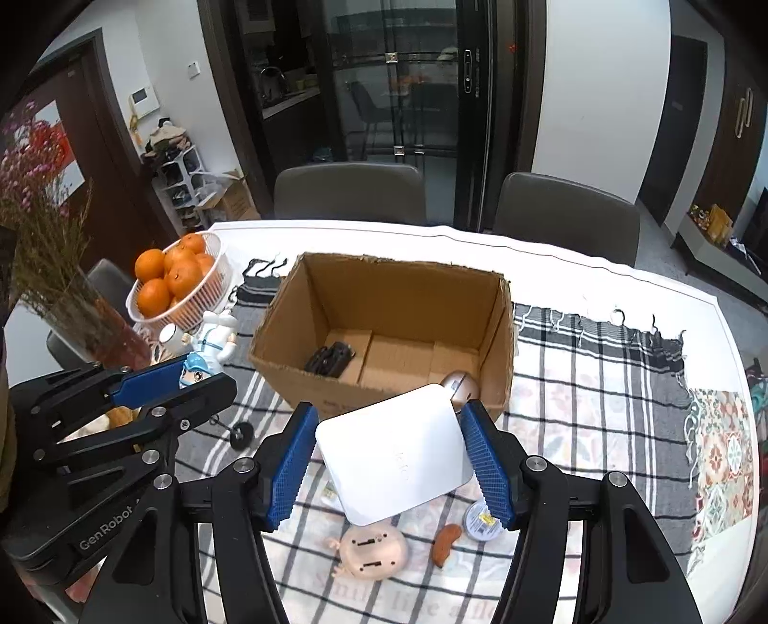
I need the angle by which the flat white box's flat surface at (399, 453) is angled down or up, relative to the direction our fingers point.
28° up
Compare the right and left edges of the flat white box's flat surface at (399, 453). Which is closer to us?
left
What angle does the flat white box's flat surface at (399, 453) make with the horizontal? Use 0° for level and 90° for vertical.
26°
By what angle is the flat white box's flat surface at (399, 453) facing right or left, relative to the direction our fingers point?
8° right
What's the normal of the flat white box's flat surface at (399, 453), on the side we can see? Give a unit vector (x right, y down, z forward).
x=0.12, y=-0.28, z=-0.95
